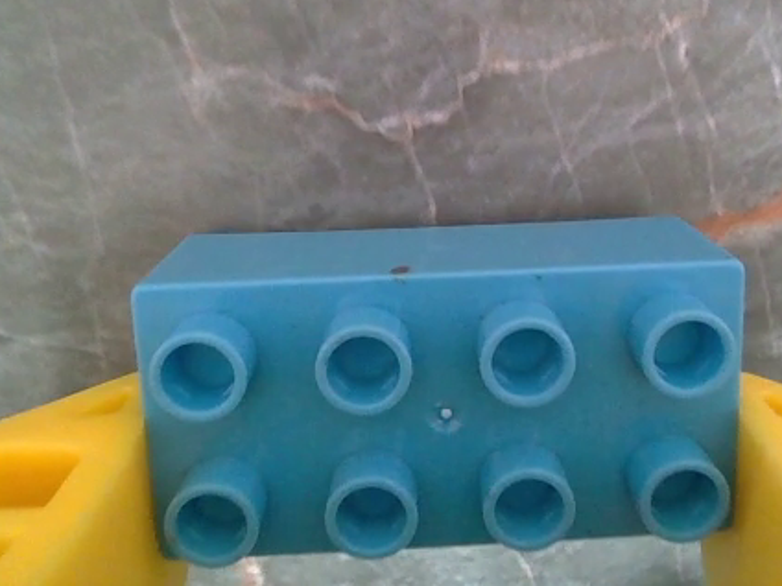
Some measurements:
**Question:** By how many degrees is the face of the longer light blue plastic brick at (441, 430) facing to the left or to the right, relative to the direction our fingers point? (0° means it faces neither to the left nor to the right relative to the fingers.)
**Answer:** right by 4 degrees

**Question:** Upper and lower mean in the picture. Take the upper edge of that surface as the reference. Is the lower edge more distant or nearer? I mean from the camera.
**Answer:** more distant

